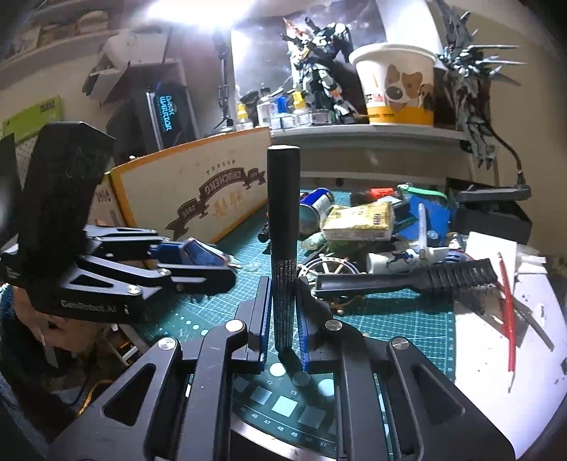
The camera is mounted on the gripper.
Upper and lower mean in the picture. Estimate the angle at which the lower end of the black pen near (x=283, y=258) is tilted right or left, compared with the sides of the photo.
0 degrees.
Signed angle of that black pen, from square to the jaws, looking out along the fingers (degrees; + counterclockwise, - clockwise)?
1
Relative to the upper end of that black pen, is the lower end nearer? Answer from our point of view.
No.
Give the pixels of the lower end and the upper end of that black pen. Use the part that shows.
(x=283, y=371) and (x=283, y=145)
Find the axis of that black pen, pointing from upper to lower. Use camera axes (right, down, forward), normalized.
(0.00, 0.90, 0.43)
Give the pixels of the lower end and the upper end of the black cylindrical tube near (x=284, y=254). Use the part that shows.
(x=283, y=364) and (x=284, y=145)
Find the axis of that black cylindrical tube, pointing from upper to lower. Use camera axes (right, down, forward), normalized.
(0.00, 0.91, 0.42)
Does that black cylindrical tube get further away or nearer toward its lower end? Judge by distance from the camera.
Further away.
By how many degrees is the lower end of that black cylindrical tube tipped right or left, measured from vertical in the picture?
0 degrees.
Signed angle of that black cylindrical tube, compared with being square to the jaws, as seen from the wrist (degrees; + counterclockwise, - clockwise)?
0
